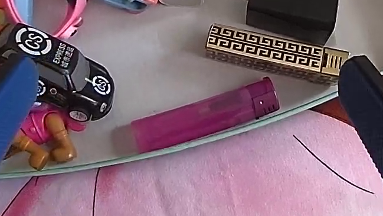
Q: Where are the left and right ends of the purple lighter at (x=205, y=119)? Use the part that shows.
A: (x=132, y=140) and (x=276, y=92)
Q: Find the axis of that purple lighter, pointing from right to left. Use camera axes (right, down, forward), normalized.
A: [-0.95, 0.32, 0.01]
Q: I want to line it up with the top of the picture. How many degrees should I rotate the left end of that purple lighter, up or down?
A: turn it up by 18 degrees
